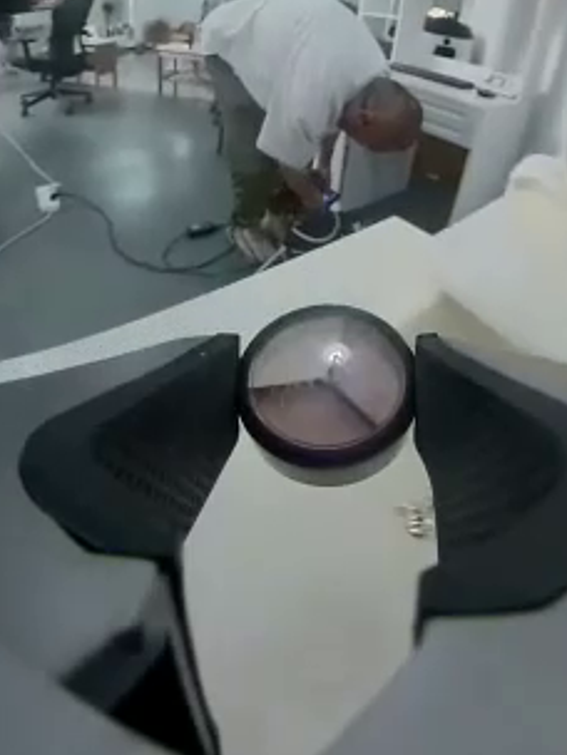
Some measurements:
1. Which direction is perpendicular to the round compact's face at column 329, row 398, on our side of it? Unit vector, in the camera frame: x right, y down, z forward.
[-0.17, -0.02, -0.99]
